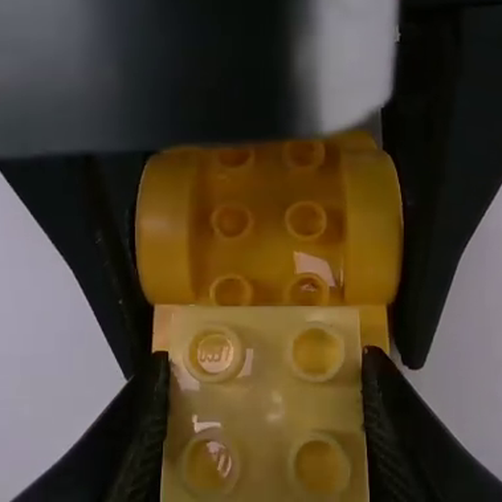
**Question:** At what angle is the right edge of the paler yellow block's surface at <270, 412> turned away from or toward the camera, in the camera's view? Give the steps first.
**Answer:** Normal (right, down, forward): x=-0.07, y=-0.21, z=-0.98
Result: 2° toward.

